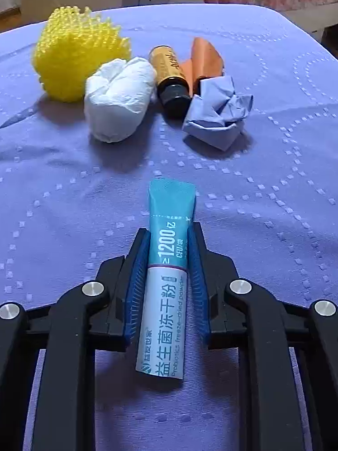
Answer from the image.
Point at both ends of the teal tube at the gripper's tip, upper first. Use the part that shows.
<173, 179> and <160, 378>

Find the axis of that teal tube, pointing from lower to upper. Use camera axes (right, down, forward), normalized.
x=0.06, y=-0.86, z=0.51

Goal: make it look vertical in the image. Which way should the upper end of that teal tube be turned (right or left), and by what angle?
turn it 4 deg left

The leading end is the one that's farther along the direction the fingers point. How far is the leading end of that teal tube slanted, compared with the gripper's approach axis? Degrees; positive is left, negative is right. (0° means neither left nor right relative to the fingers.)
-5

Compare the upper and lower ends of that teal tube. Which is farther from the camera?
upper

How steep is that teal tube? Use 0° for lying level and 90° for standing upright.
3 deg

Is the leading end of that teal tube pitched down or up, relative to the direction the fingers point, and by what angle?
32 deg up

